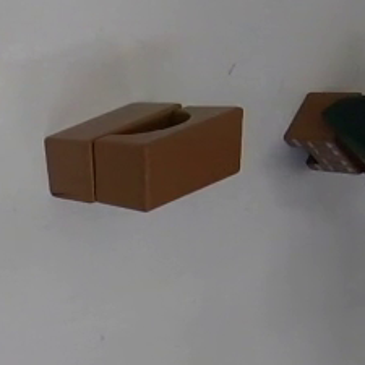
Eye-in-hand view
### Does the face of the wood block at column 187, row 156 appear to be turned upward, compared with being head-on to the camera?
No

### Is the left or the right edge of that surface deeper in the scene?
Right

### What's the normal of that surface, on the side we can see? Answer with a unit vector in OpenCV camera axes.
[0.78, 0.16, -0.61]

